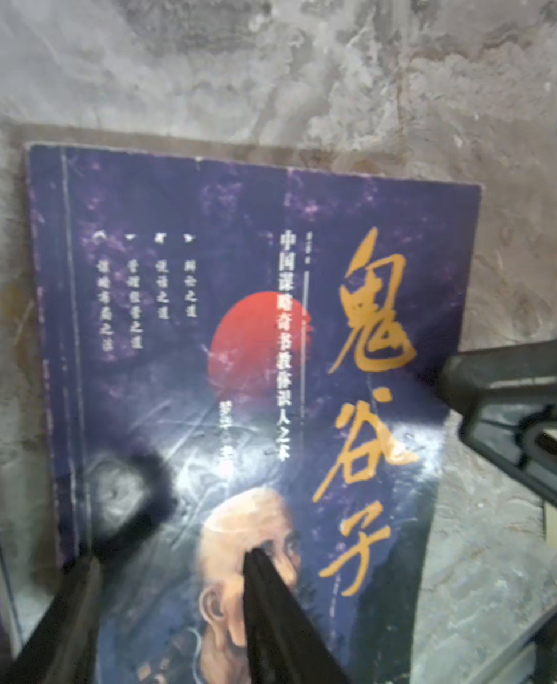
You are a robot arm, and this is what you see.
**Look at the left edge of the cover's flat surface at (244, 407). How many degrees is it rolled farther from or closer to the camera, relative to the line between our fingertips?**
24° closer.

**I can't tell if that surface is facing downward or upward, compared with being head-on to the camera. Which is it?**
Down.

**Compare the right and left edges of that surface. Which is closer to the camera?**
Left.

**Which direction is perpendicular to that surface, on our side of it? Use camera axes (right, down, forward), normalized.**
(0.64, 0.12, -0.76)

